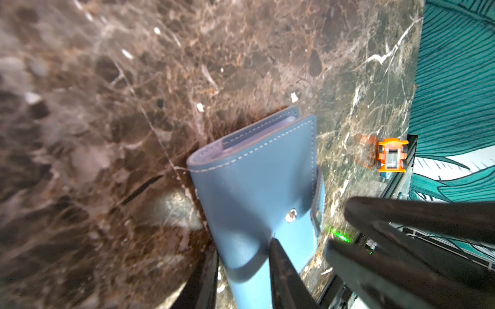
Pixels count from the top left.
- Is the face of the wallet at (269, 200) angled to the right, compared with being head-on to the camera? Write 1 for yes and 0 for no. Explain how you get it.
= Normal (right, down, forward): [0.62, 0.25, -0.75]
Result: 1
